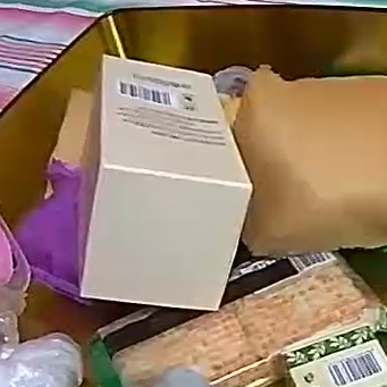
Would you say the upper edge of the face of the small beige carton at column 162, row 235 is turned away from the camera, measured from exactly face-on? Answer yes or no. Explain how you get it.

Normal (right, down, forward): [0.11, 0.52, -0.85]
Result: no

